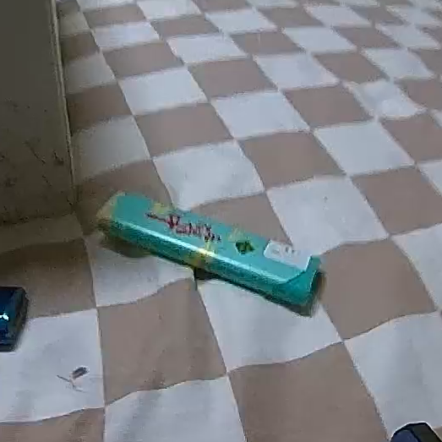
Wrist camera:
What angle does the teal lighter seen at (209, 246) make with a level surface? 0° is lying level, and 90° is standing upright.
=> 2°
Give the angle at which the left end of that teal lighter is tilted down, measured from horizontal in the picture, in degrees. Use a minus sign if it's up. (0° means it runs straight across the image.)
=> -21
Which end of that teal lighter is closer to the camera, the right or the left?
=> right
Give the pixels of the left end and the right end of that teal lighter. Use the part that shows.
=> (100, 206) and (317, 287)
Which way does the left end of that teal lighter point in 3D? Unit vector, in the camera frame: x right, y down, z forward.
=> (-0.91, -0.32, 0.26)
